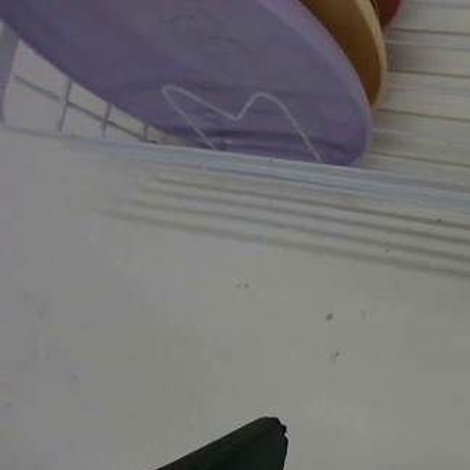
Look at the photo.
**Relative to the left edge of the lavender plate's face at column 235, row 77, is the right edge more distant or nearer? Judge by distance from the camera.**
Nearer.

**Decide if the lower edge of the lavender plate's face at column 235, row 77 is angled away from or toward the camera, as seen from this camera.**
Away.

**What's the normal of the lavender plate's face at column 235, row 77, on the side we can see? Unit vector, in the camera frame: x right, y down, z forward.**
x=-0.31, y=0.92, z=-0.23

